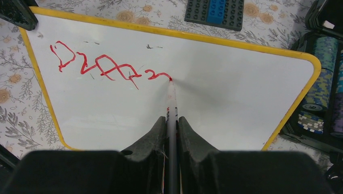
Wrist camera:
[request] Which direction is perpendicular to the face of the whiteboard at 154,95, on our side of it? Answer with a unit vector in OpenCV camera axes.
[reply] x=-0.10, y=0.55, z=-0.83
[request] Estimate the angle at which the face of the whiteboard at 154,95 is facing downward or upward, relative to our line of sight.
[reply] downward by 34 degrees
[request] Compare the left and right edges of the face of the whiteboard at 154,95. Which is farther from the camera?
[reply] the left edge
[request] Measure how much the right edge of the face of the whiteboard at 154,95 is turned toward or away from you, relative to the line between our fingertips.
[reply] toward me by 5 degrees
